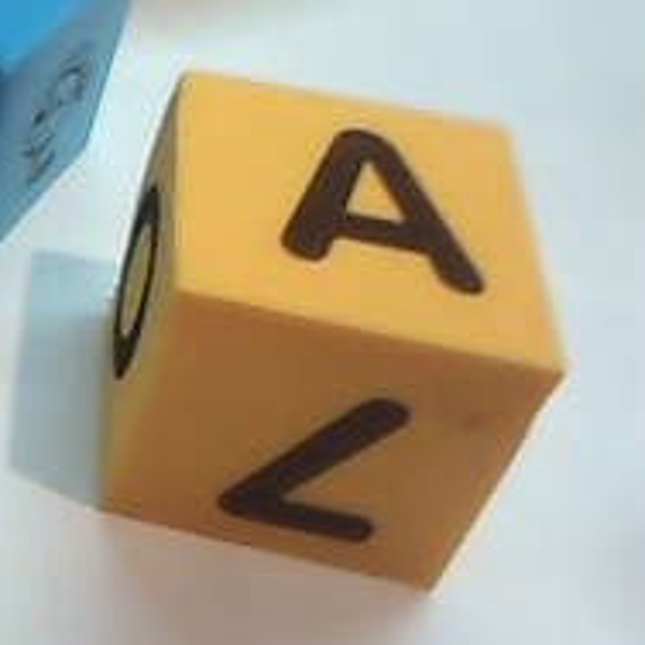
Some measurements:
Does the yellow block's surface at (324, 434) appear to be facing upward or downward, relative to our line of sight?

Down

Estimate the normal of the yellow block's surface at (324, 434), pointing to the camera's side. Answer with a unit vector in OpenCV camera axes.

x=0.04, y=0.72, z=-0.69

